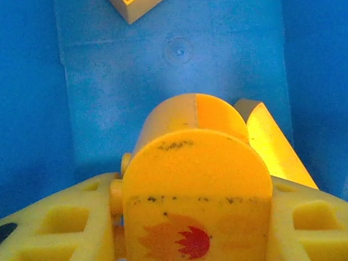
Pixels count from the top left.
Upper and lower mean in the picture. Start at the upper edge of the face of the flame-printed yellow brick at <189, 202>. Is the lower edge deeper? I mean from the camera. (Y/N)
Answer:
Y
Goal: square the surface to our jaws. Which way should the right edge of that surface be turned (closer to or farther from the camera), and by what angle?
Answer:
Turn it closer to the camera by 2 deg
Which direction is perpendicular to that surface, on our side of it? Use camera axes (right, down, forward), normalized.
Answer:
[-0.01, 0.41, -0.91]
